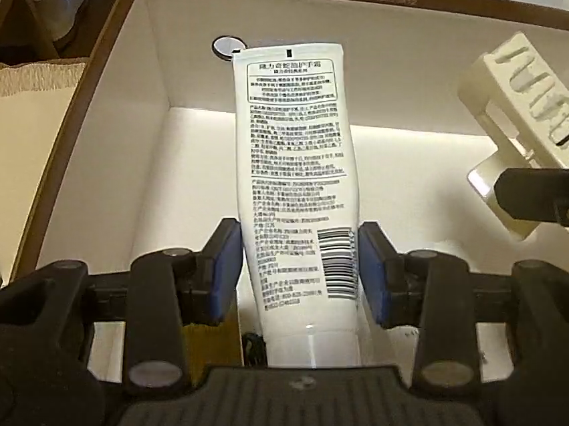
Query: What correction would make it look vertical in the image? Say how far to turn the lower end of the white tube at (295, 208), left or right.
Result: turn it left by 5°
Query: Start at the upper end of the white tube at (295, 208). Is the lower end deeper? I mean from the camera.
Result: no
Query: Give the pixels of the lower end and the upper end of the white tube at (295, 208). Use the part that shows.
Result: (309, 370) and (282, 45)
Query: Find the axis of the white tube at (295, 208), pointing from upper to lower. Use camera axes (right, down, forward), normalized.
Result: [0.07, 0.94, -0.33]
